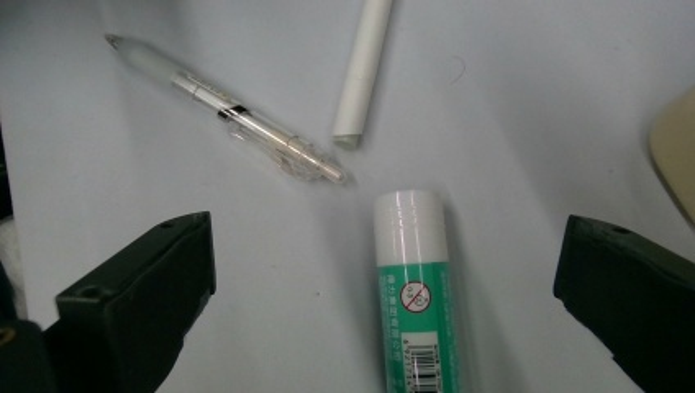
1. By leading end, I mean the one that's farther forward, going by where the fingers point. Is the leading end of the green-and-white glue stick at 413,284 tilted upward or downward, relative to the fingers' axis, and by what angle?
up by 59 deg
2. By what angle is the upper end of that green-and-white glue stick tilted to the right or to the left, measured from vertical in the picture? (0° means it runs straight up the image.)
left by 6 deg
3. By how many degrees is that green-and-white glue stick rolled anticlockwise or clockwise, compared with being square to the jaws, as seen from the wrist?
anticlockwise by 4 deg
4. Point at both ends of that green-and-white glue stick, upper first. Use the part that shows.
404,190 and 424,392
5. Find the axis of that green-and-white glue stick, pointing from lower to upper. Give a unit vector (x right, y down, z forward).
(-0.06, -0.97, 0.23)
